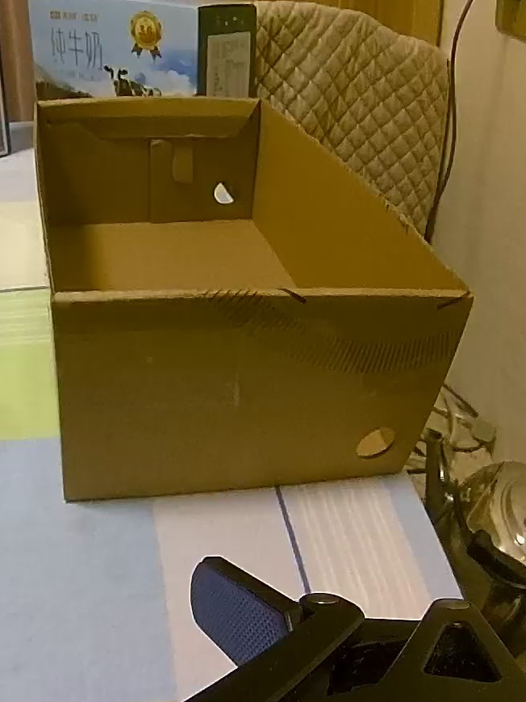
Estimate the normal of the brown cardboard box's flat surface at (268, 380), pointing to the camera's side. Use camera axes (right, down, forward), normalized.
x=0.29, y=0.60, z=-0.75
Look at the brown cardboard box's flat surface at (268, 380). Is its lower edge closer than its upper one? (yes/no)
no
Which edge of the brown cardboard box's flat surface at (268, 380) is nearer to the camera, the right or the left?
the left edge
